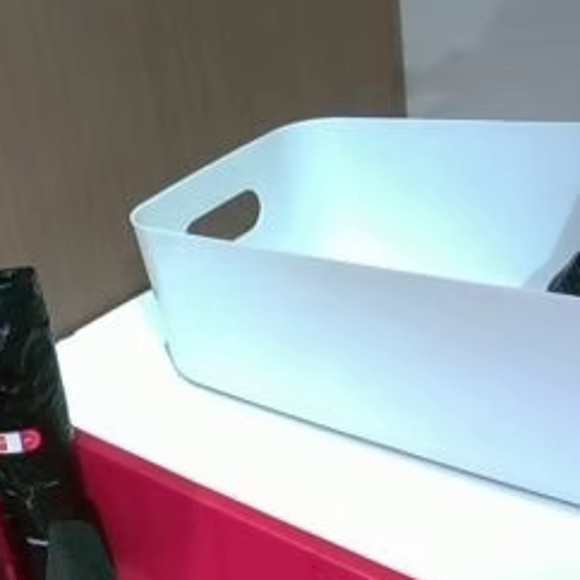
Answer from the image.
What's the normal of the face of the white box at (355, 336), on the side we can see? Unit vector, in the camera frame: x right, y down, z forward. x=-0.58, y=0.50, z=-0.65
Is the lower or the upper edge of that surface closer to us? Upper
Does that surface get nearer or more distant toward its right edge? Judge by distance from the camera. Nearer
